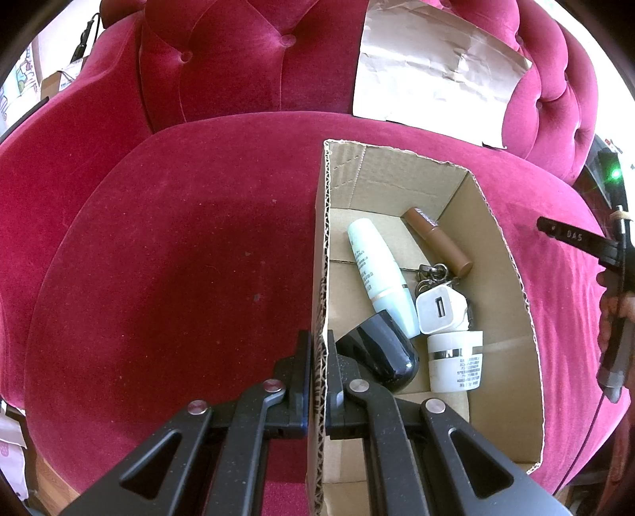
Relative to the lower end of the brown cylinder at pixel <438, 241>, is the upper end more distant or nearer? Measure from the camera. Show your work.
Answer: Ends: upper <408, 209>; lower <466, 274>
Axis, lower to upper (right, down, forward): x=-0.33, y=-0.67, z=0.66
Result: more distant
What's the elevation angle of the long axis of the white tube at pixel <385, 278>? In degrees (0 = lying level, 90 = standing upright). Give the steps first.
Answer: Ends: upper <353, 221>; lower <414, 336>
Axis, lower to upper (right, down, forward): x=-0.37, y=-0.82, z=0.44
Up: x=0.03, y=-0.57, z=-0.82
Result: 5°
